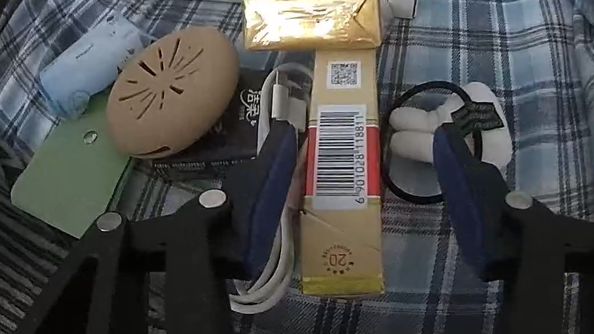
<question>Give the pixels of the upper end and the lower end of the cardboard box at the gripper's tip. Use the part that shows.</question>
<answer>(345,48) and (339,296)</answer>
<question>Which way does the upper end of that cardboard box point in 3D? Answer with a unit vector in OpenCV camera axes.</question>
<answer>[0.09, -0.94, 0.32]</answer>
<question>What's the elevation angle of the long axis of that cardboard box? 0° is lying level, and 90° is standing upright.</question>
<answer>1 degree.</answer>
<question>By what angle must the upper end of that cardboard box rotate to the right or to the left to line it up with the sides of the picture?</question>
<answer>Turn it left by 1 degree.</answer>
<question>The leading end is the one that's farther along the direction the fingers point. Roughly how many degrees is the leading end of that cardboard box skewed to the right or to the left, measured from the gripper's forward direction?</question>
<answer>0 degrees.</answer>
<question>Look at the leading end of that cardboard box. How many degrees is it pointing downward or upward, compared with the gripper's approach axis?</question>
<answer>Up by 36 degrees.</answer>
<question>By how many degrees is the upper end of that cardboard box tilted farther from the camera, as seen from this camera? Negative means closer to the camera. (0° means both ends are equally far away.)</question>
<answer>20</answer>
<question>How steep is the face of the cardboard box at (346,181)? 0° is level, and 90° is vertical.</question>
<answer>6 degrees.</answer>
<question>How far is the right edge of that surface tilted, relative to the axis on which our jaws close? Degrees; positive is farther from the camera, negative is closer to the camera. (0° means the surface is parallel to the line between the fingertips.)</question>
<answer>-9</answer>
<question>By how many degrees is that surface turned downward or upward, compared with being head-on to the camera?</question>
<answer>Up by 17 degrees.</answer>
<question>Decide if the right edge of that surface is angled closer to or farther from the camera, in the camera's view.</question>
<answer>Closer.</answer>
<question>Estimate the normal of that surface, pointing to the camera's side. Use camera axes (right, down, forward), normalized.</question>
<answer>[-0.29, -0.33, -0.90]</answer>
